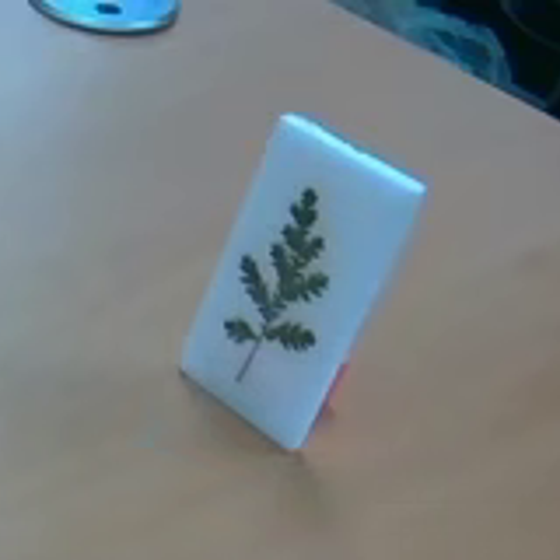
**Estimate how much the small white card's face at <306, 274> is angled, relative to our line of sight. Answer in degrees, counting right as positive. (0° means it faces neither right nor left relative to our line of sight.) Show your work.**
Normal (right, down, forward): x=-0.55, y=0.20, z=-0.81
Result: -33

